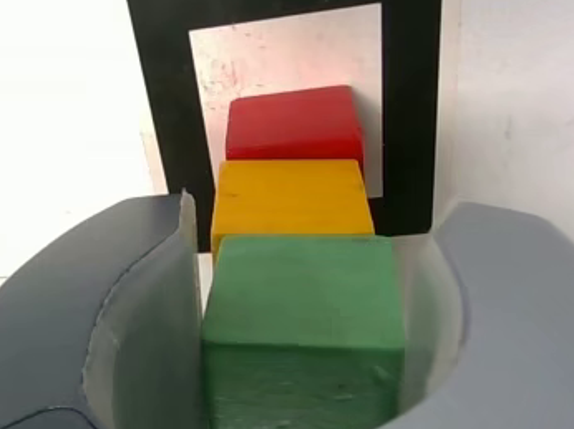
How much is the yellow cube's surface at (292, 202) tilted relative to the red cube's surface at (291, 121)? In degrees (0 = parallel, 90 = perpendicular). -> 3 deg
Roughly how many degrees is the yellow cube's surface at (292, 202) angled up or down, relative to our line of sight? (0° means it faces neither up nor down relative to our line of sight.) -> 58 deg up
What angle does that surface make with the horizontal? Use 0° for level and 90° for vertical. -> 88 deg
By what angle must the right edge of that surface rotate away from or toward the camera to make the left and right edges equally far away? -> turn it 2 deg away from the camera
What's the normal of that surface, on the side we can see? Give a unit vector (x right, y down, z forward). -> [-0.02, -0.84, -0.55]
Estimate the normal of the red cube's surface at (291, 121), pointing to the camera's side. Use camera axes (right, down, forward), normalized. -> [-0.08, -0.82, -0.56]
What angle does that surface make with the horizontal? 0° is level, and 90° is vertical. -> 87 deg
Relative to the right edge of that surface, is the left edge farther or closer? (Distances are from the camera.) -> farther
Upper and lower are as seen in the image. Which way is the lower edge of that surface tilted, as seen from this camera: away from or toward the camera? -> toward
